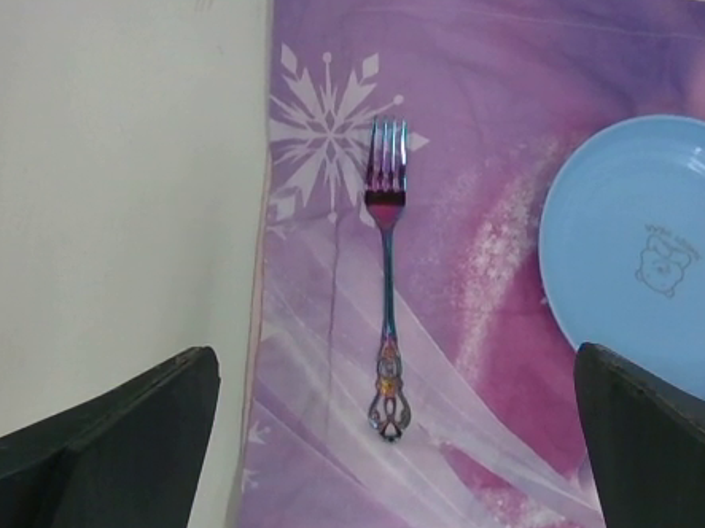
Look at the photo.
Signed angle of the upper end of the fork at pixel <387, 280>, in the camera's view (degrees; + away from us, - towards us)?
12
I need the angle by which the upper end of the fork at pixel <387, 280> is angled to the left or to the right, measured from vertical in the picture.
left by 1°
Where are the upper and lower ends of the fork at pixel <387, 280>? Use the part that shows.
<384, 118> and <390, 441>
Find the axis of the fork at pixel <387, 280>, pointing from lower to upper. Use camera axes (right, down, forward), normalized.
x=-0.01, y=-0.97, z=0.22
